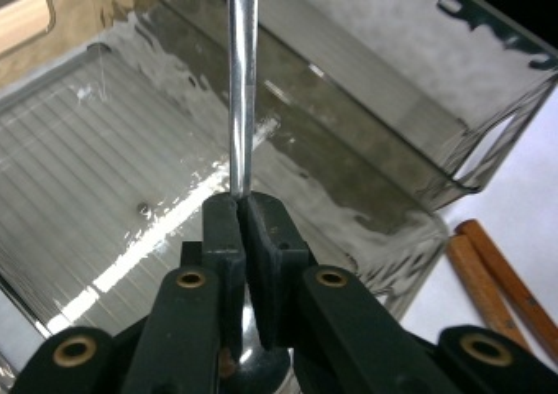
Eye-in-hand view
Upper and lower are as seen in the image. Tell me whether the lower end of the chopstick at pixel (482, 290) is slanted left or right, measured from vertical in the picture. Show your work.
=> Ends: lower (520, 352); upper (451, 237)
Result: right
